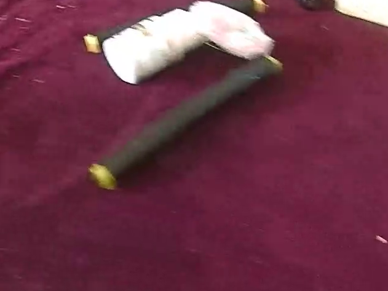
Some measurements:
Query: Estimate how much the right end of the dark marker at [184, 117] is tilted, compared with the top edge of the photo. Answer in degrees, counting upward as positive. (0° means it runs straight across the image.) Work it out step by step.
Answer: Ends: right [277, 58]; left [94, 182]
Result: 34
